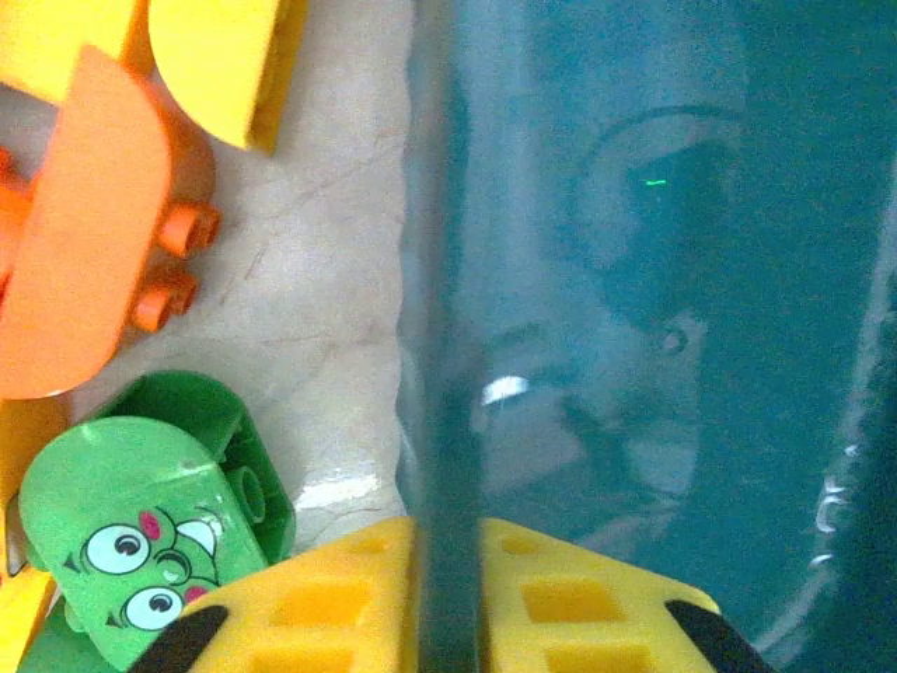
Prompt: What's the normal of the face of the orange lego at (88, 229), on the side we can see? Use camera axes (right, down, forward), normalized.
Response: [0.16, 0.24, -0.96]

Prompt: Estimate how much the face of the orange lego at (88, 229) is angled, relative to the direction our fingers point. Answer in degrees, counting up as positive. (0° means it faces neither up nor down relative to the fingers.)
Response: 12

